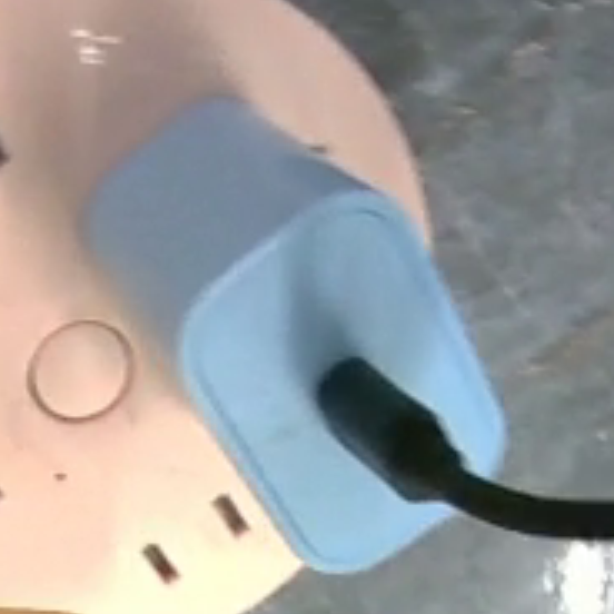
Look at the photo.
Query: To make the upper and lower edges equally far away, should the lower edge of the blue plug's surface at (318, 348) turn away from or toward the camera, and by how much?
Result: turn it 22 deg toward the camera
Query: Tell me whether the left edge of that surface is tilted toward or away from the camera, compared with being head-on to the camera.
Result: toward the camera
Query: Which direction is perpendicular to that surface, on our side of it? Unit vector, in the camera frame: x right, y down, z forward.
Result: x=0.37, y=0.31, z=-0.87
